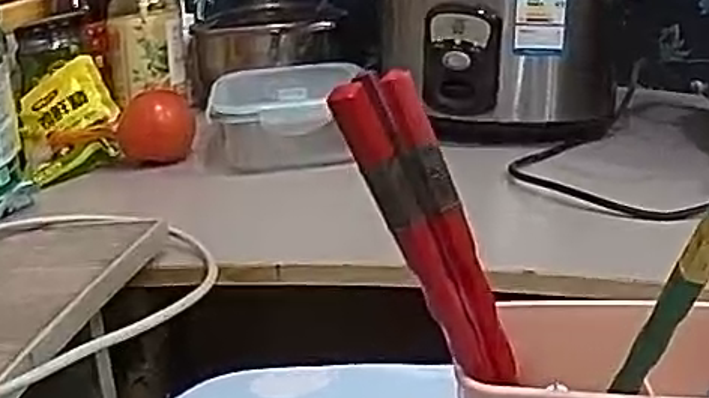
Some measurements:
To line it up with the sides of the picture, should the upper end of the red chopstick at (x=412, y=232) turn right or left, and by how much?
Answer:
Turn it right by 26 degrees.
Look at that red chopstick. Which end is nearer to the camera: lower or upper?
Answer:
The upper end.
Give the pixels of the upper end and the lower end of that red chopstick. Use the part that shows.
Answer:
(x=341, y=85) and (x=483, y=380)
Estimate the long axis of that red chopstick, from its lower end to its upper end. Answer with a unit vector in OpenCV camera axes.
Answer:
x=-0.39, y=-0.76, z=-0.52
